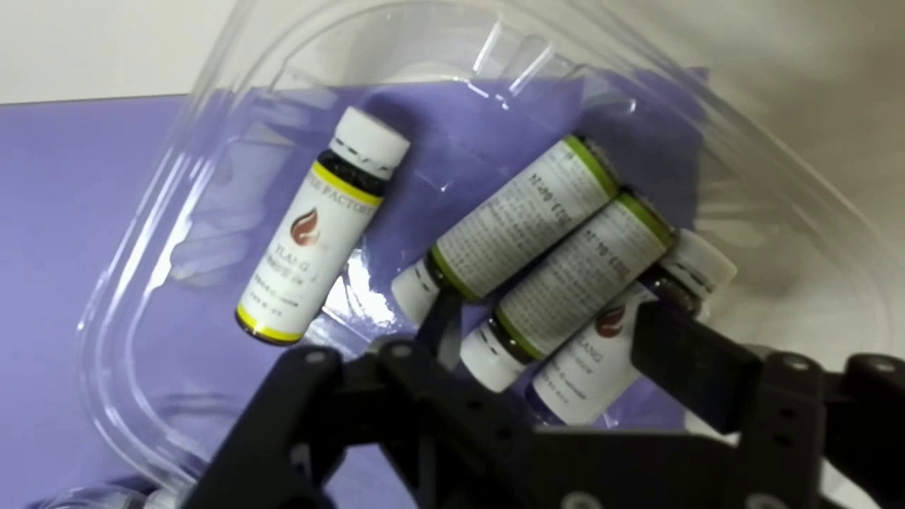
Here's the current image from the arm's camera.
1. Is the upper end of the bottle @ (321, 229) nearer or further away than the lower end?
Nearer
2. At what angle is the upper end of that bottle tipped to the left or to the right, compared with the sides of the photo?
27° right
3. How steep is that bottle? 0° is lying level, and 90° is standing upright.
0°
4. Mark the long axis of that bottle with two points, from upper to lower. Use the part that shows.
(377, 119) and (264, 341)
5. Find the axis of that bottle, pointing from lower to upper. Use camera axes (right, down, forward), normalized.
x=0.49, y=-0.85, z=-0.21
